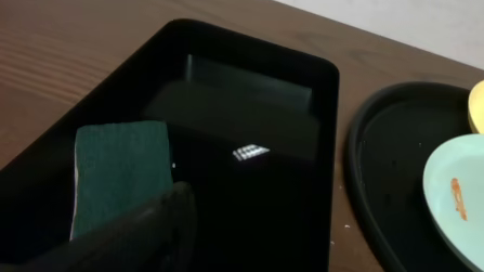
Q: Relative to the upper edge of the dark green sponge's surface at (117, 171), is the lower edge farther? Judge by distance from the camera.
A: No
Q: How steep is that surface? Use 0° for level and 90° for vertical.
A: 2 deg
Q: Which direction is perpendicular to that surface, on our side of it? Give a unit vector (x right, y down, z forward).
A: x=0.16, y=-0.68, z=-0.71
